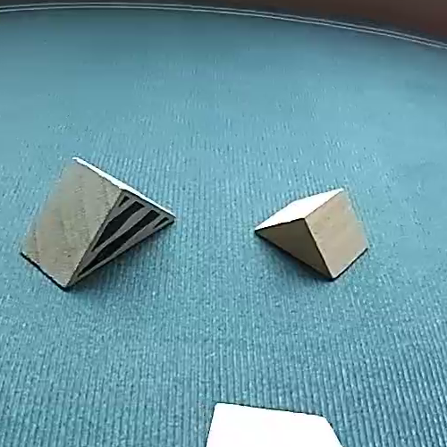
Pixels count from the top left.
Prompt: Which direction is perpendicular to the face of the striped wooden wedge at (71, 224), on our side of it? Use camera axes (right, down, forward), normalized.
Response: x=-0.37, y=-0.25, z=-0.89

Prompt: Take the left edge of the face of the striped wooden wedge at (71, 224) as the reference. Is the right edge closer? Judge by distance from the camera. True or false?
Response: True.

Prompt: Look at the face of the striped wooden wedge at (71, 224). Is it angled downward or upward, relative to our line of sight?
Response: Upward.

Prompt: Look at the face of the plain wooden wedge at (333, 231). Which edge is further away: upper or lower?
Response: The upper edge.

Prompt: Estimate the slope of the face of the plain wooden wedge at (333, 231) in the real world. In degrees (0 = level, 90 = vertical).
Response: 45°.

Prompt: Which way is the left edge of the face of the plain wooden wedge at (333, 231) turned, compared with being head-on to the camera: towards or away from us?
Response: Towards us.

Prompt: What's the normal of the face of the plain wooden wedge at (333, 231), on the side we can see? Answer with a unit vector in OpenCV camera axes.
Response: x=0.60, y=-0.21, z=-0.77

